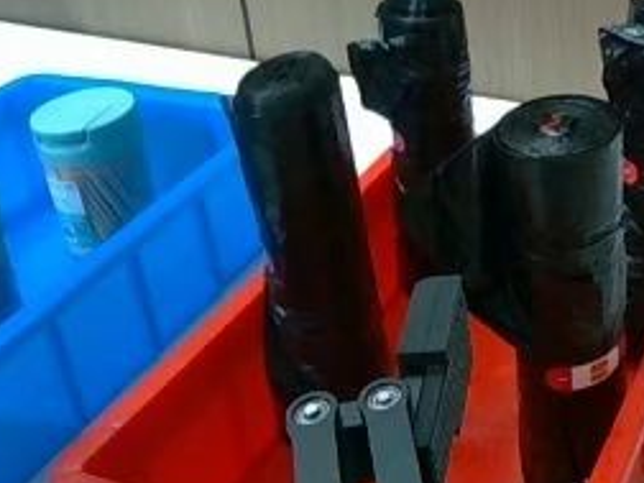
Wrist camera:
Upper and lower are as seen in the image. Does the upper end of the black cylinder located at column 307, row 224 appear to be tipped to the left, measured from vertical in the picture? Yes
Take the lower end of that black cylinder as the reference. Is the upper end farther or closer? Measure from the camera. Closer
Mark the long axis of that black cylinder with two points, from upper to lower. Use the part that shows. column 278, row 55 and column 339, row 401
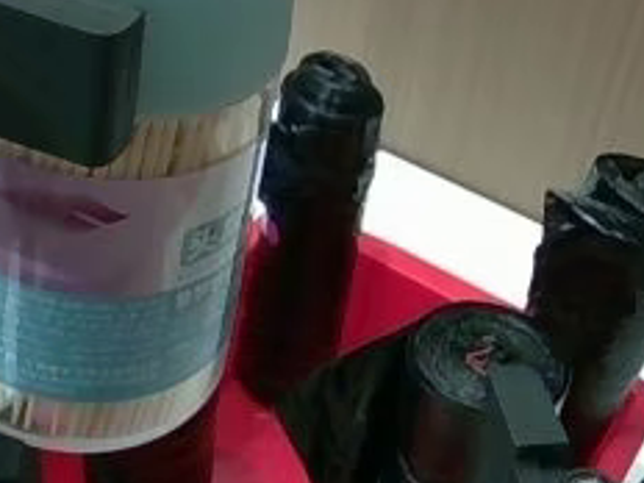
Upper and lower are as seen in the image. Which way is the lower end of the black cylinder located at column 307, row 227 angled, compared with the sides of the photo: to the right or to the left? Left
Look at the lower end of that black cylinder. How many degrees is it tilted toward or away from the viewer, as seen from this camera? 38° away
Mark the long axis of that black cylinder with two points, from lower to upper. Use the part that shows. column 273, row 405 and column 340, row 54
